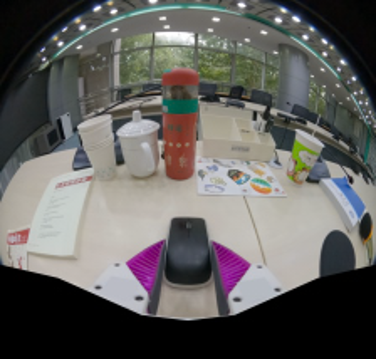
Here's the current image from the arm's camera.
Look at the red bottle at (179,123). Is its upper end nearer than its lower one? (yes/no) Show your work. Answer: Ends: upper (179,69); lower (180,178)
Axis, lower to upper (right, down, forward): [0.02, -0.83, -0.56]
Result: Yes
